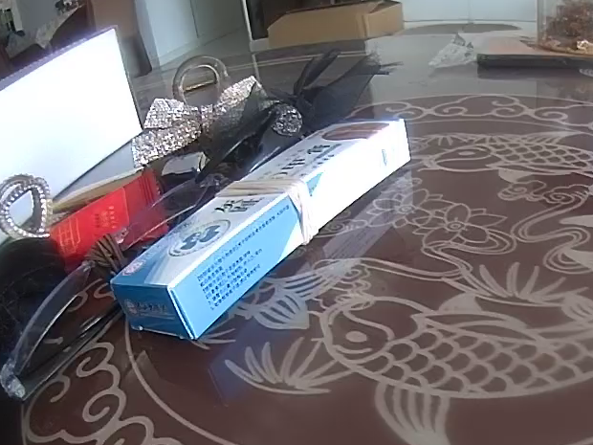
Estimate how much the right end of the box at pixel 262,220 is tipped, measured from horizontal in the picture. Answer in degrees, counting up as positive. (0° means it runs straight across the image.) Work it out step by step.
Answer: Ends: right 403,124; left 134,331
Result: 38
